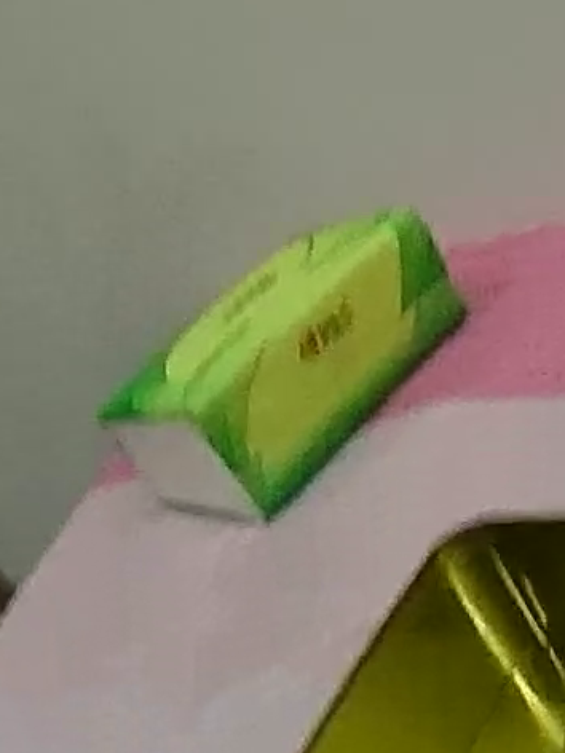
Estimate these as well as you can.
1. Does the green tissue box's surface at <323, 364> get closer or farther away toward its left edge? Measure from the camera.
closer
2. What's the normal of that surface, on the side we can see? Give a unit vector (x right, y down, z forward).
x=0.52, y=-0.02, z=-0.86
